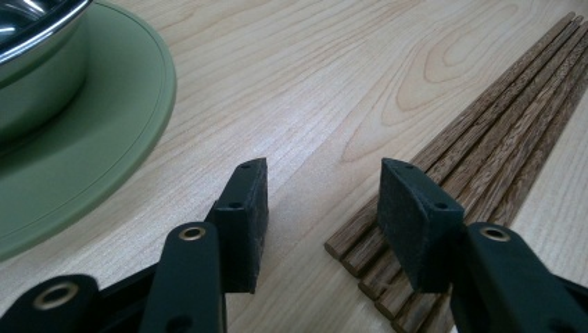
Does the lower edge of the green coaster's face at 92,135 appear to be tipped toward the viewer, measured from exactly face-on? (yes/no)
Yes.
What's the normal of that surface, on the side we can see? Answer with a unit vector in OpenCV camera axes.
x=0.11, y=-0.53, z=-0.84
